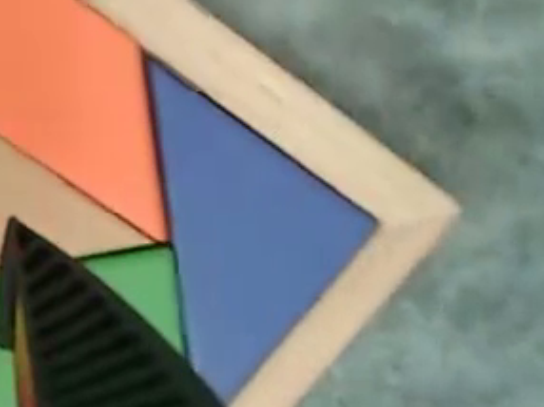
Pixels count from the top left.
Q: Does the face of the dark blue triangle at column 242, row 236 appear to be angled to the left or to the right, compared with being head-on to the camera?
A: right
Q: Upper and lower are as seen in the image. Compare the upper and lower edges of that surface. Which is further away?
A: lower
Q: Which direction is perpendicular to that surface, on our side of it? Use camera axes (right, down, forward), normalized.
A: x=0.35, y=0.32, z=-0.88
